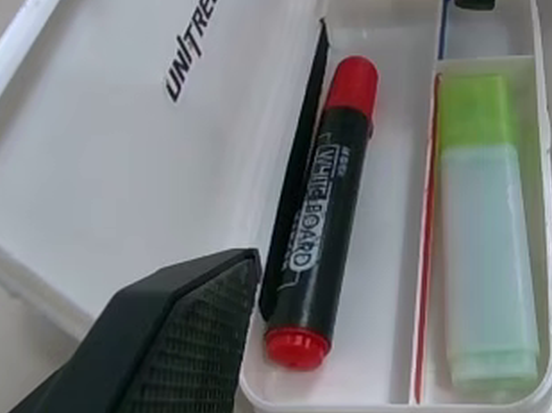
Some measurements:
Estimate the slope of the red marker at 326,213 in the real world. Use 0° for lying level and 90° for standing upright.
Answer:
1°
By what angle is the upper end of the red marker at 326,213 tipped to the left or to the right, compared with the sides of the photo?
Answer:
to the right by 12°
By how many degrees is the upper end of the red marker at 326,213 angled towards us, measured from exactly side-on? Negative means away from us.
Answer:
-38
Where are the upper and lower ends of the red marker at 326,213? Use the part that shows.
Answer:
360,57 and 293,369
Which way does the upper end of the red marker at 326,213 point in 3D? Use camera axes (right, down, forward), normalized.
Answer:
x=0.21, y=-0.79, z=0.58
